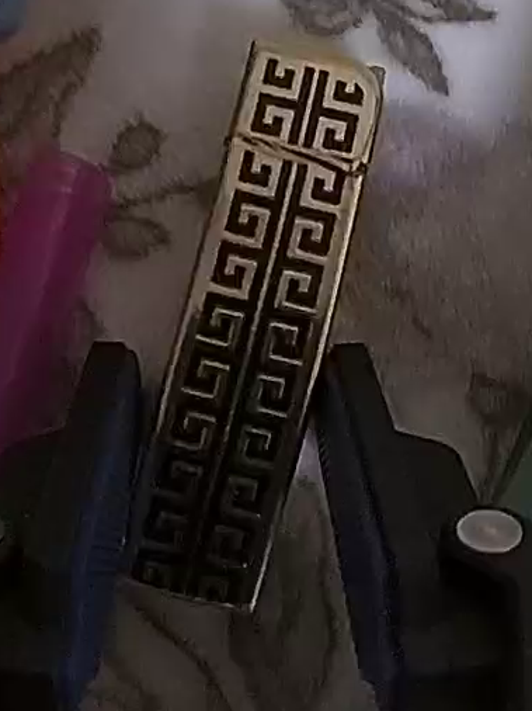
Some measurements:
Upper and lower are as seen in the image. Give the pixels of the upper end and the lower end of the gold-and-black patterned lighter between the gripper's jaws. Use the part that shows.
(321, 44) and (186, 599)

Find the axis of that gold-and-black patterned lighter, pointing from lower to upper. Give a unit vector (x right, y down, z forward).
x=0.23, y=-0.97, z=0.01

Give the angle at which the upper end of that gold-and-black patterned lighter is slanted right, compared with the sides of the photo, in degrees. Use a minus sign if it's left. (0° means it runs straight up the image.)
14

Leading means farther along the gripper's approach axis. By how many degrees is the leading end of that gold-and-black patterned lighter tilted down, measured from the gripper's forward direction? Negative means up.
-61

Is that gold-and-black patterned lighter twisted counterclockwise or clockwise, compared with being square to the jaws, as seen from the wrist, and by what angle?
clockwise by 16°

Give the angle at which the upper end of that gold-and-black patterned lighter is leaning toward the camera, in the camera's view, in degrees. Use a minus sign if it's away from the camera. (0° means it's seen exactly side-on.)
-3

